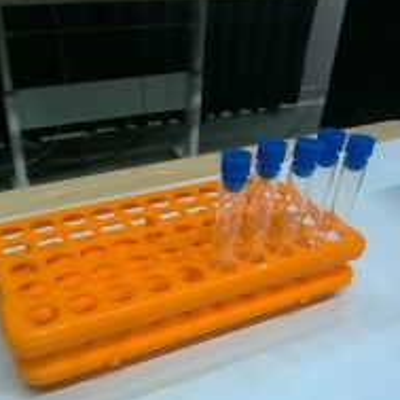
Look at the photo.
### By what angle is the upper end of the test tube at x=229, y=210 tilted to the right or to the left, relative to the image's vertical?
Right by 8°

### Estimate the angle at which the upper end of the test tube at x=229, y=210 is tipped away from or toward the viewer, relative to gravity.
Toward by 4°

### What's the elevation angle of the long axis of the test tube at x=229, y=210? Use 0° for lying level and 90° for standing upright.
86°

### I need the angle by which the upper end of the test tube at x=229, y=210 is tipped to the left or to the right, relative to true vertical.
0°

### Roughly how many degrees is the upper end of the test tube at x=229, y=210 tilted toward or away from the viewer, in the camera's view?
Toward by 34°

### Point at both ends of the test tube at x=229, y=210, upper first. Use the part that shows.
x=238, y=149 and x=221, y=271

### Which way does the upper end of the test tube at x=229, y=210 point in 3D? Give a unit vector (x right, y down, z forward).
(0.07, -0.84, -0.54)

